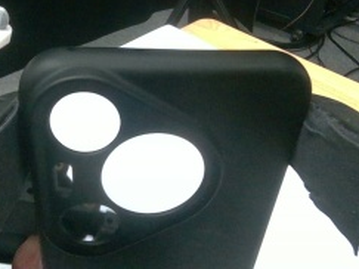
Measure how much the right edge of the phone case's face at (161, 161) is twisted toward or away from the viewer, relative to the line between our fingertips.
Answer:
Away by 2 degrees.
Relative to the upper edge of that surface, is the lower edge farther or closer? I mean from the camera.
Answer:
Farther.
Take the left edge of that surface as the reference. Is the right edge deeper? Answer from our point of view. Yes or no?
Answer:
Yes.
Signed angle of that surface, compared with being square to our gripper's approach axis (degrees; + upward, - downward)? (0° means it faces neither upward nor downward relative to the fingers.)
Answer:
-2
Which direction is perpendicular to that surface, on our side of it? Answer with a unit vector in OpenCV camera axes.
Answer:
[0.18, 0.46, -0.87]
